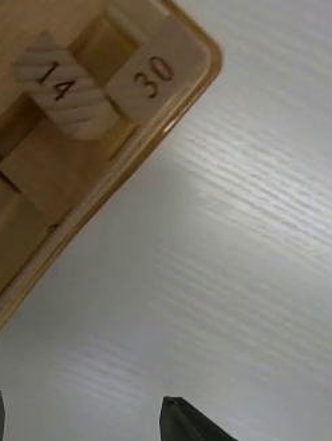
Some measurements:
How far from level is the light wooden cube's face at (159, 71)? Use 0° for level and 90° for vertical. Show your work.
Normal (right, down, forward): [0.02, 0.08, -1.00]
Up: [0.05, 0.16, -0.99]
Result: 5°

